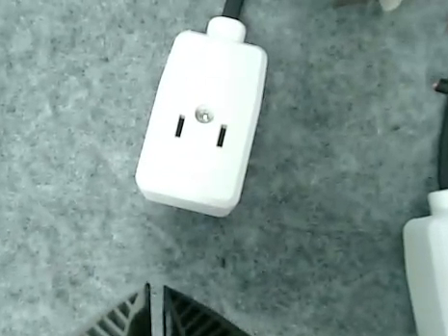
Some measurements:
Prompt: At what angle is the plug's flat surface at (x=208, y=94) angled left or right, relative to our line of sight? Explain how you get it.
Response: Normal (right, down, forward): (0.08, -0.27, -0.96)
Result: Right by 3°.

